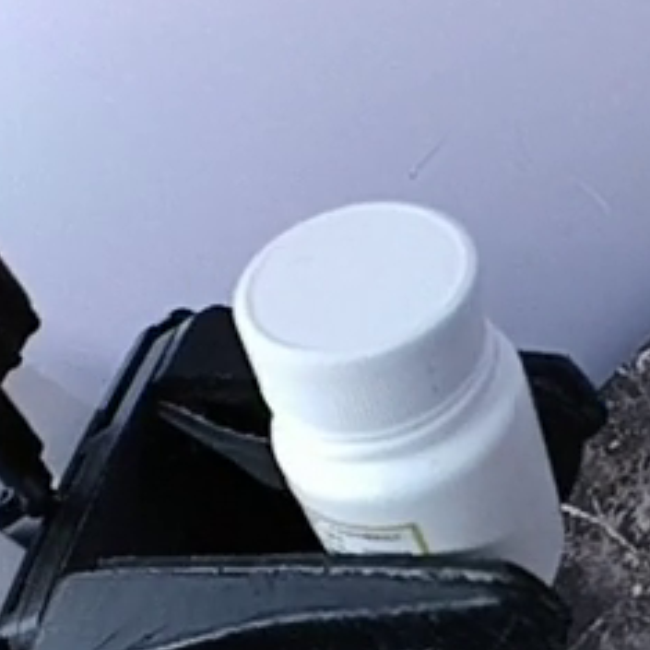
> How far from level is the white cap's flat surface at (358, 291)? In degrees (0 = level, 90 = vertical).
34 deg.
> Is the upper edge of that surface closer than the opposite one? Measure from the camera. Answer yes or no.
No.
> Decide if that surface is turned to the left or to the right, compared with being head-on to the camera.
To the left.
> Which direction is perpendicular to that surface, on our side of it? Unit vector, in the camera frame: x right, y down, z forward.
x=-0.22, y=-0.66, z=-0.72
